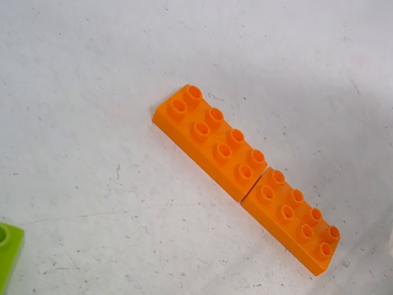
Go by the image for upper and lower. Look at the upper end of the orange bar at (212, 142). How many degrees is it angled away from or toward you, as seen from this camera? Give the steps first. Ends: upper (167, 94); lower (253, 186)
Axis, lower to upper (right, down, forward): x=-0.72, y=-0.68, z=0.14
Result: 7° away
